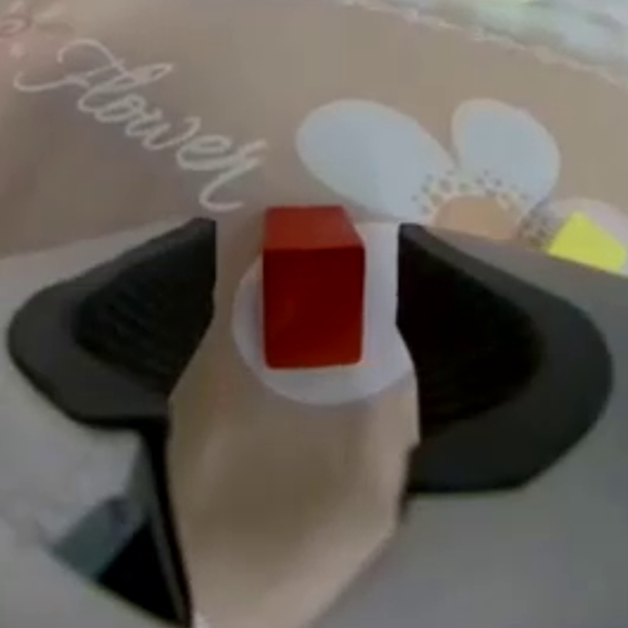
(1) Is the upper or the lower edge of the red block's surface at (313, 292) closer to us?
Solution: Upper.
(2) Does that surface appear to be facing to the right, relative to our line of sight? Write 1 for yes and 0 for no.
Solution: 1
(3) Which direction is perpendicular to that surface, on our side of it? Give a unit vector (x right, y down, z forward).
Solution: [0.13, 0.45, -0.88]
